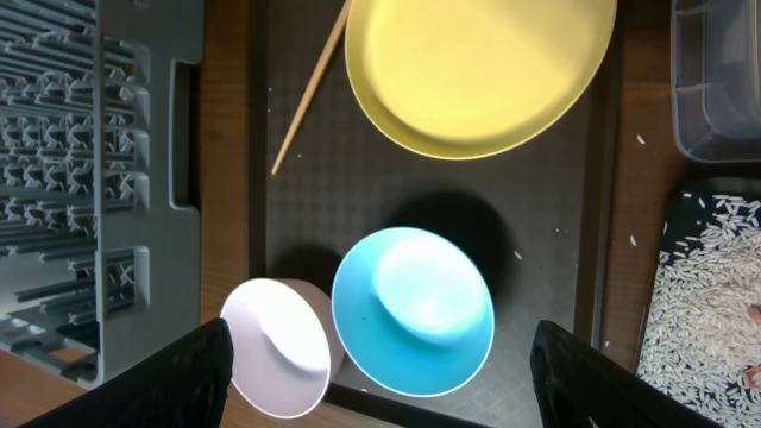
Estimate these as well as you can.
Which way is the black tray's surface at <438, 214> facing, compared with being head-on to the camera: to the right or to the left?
left

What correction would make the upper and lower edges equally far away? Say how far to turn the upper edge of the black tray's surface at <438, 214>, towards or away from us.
turn it 4° away from us

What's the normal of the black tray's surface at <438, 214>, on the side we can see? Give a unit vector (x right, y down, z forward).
x=-0.41, y=0.07, z=-0.91

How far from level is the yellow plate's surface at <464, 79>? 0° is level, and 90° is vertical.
0°

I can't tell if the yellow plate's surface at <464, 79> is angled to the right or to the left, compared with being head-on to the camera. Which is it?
left

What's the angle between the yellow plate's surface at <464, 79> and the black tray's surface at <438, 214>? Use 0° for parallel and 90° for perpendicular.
0°

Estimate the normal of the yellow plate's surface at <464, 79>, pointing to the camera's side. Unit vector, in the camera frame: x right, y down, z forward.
x=-0.41, y=0.07, z=-0.91

